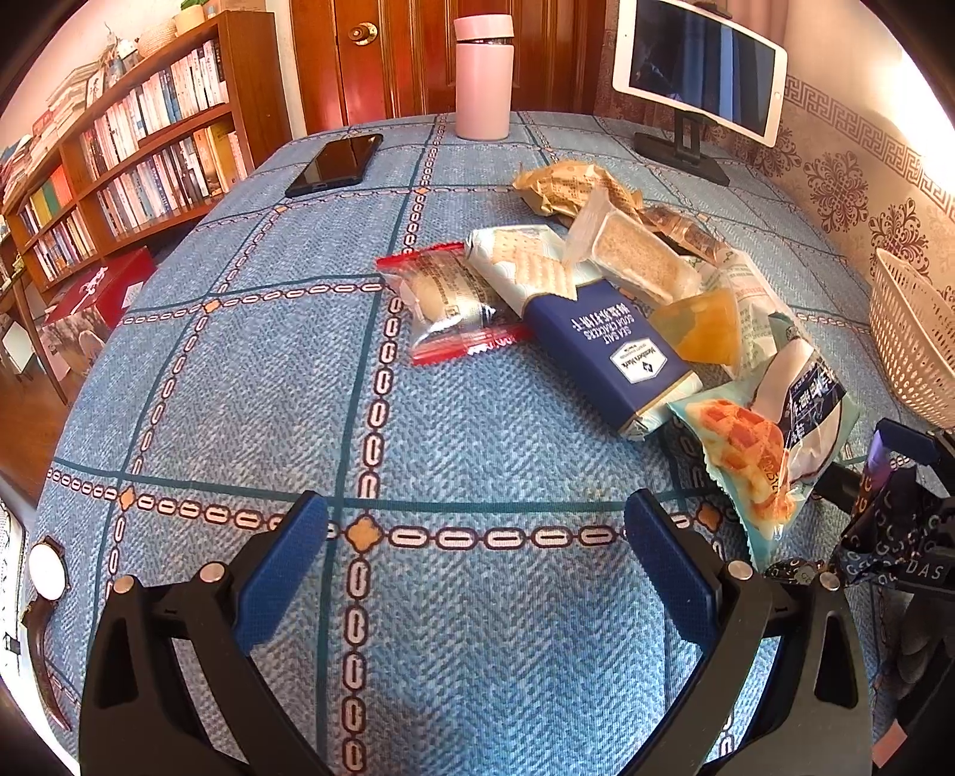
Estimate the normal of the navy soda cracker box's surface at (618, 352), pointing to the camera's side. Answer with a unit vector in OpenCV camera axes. (0.23, -0.56, -0.80)
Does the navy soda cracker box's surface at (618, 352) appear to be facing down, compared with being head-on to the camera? No.
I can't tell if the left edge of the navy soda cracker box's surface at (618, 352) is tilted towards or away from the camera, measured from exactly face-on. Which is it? Towards.
